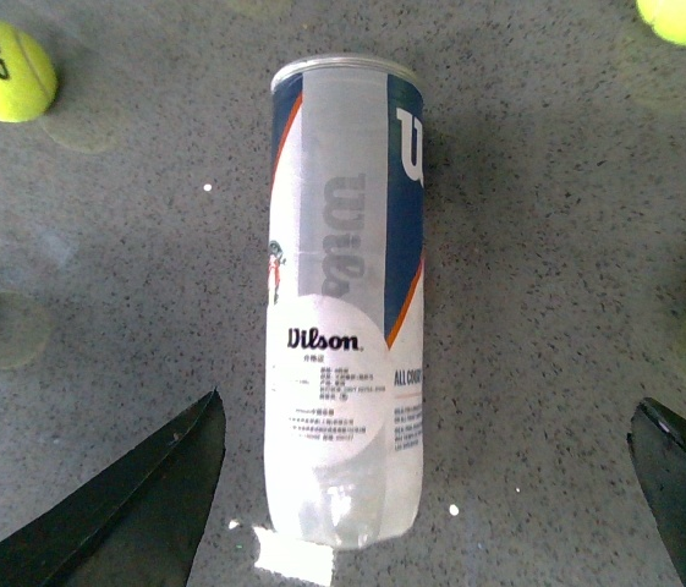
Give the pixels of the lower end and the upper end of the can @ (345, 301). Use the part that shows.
(344, 547) and (347, 55)

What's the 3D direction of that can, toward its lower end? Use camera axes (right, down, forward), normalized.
(-0.01, 1.00, -0.08)

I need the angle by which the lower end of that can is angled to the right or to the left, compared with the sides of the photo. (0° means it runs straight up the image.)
0°

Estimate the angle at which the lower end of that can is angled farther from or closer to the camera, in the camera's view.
4° closer to the camera

